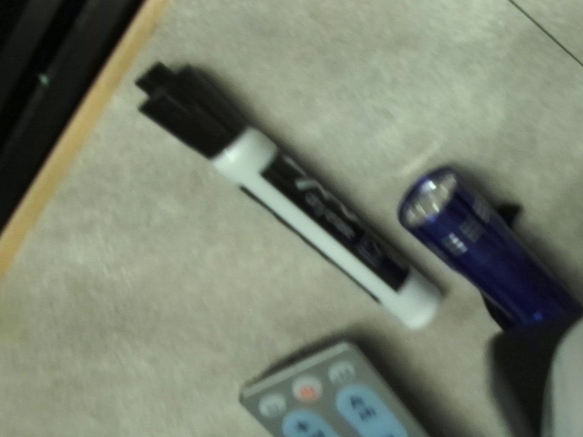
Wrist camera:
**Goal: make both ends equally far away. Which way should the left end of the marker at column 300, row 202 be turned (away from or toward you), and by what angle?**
Turn it away from me by 19 deg

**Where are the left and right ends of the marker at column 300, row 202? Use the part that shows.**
column 149, row 69 and column 432, row 317

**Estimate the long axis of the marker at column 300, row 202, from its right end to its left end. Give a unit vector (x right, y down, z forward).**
(-0.71, -0.64, -0.31)

